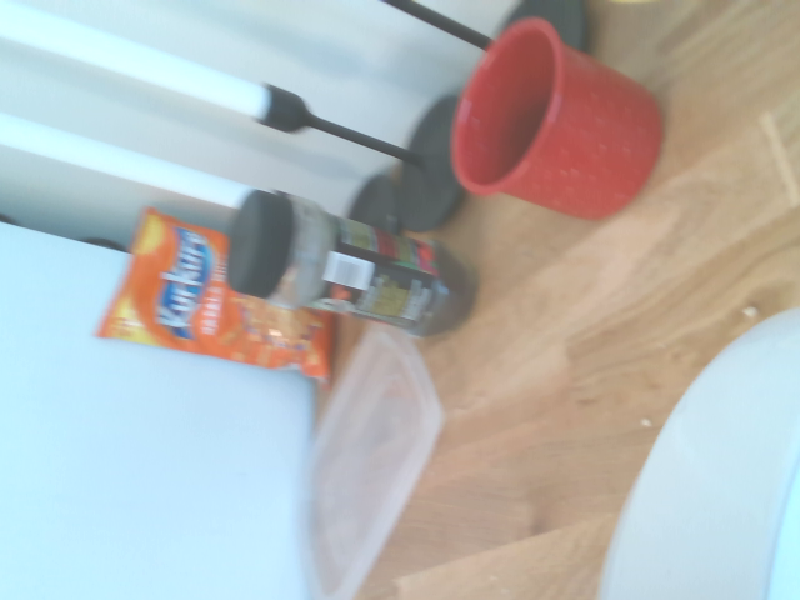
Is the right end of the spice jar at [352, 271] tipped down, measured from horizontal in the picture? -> yes
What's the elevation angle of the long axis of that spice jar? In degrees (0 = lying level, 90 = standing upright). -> 87 degrees
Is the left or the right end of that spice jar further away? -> right
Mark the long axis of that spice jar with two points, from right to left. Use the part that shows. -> [471, 308] and [229, 232]
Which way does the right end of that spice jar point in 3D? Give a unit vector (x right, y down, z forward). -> x=0.83, y=0.25, z=0.50
